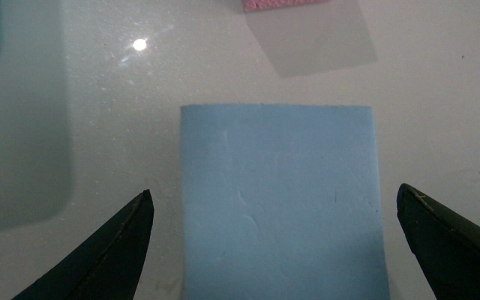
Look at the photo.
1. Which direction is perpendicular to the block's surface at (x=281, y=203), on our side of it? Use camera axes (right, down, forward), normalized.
[0.09, -0.15, -0.99]
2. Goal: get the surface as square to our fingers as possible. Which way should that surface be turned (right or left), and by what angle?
Turn it left by 5 degrees
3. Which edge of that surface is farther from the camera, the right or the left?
The right edge
